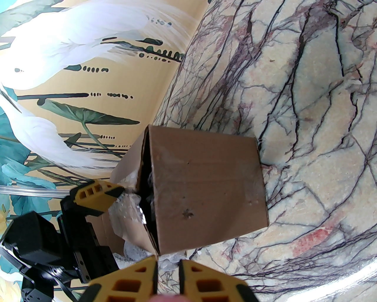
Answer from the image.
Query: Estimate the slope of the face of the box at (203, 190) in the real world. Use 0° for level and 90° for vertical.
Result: 89 degrees.
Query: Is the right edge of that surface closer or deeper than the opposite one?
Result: Deeper.
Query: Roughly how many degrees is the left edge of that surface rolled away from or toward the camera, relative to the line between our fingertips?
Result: 24 degrees toward.
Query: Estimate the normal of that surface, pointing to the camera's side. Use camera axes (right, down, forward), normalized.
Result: x=0.49, y=-0.26, z=-0.83
